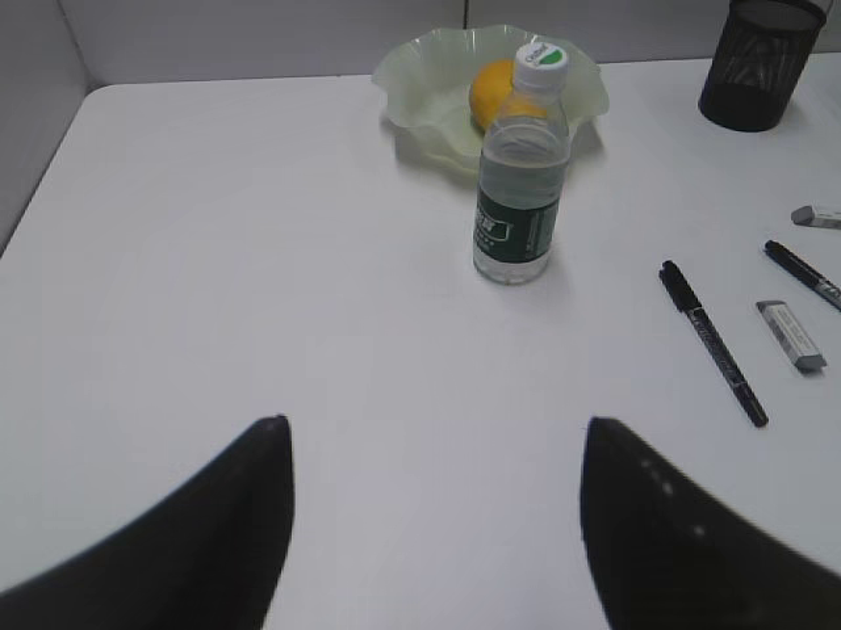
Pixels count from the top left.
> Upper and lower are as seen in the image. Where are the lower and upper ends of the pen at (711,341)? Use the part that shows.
(763,426) and (663,262)
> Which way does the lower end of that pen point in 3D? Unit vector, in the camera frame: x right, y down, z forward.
x=0.18, y=0.75, z=-0.63
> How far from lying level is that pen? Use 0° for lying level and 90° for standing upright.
1°
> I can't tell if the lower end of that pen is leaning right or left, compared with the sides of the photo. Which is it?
Right
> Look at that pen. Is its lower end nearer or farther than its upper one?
Nearer
